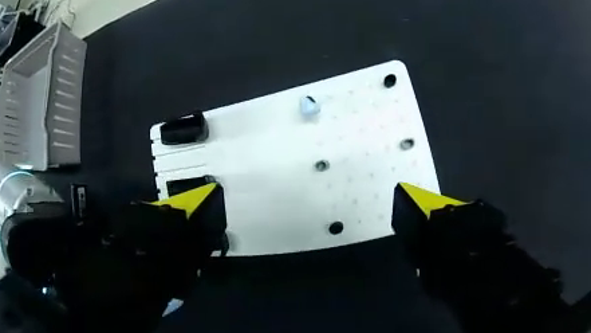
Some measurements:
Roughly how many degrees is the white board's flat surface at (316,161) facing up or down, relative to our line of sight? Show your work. Normal (right, down, forward): x=-0.25, y=0.02, z=-0.97
Result: 1° down
